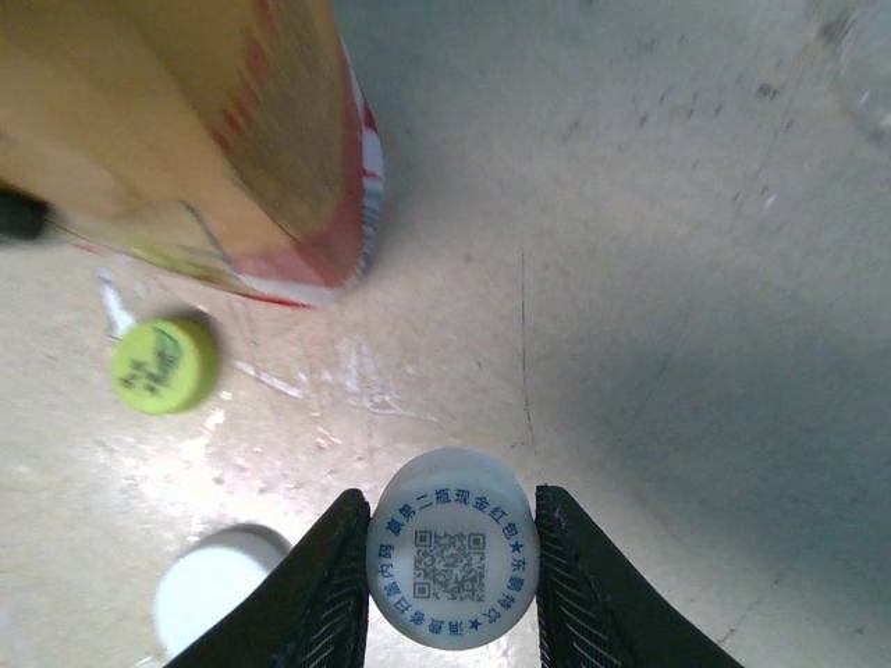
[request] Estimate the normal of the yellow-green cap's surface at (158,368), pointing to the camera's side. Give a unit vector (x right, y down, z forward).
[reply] (-0.05, -0.07, -1.00)
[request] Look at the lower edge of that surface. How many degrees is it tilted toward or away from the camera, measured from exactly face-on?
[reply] Toward by 1 deg
